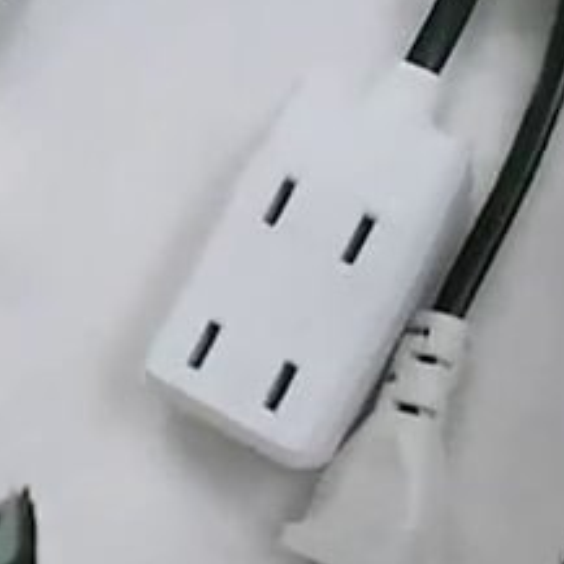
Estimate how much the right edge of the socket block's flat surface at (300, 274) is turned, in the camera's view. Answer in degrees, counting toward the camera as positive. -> 6
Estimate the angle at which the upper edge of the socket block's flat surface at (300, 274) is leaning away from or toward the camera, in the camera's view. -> Away from the camera by 4°
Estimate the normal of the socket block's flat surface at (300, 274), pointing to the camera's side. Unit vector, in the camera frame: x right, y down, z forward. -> x=-0.13, y=-0.07, z=-0.99
